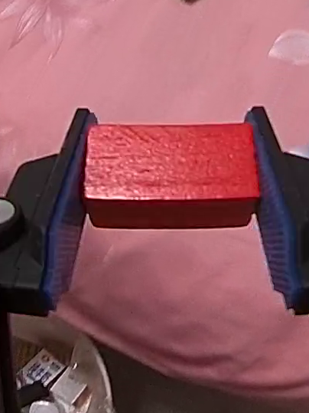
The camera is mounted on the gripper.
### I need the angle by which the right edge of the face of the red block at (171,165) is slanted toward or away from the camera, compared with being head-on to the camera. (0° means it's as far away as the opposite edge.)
0 deg

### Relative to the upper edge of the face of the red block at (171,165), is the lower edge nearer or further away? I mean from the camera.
nearer

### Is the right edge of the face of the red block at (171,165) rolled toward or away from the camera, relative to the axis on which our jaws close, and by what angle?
1 deg toward

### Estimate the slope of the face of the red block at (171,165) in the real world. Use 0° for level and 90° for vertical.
7 deg

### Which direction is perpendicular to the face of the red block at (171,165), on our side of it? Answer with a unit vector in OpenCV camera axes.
x=-0.04, y=-0.31, z=-0.95

